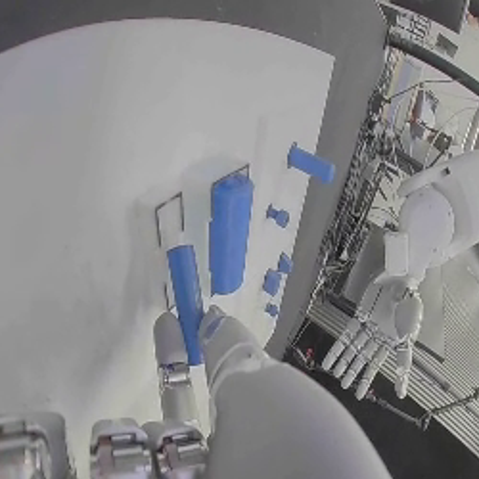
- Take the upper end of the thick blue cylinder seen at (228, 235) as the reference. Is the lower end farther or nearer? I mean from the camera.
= Farther.
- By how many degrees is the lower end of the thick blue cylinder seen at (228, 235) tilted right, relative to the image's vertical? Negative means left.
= -2
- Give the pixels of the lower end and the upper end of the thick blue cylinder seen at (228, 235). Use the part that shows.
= (226, 295) and (231, 173)
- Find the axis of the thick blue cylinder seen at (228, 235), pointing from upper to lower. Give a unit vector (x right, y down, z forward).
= x=-0.07, y=0.86, z=0.50
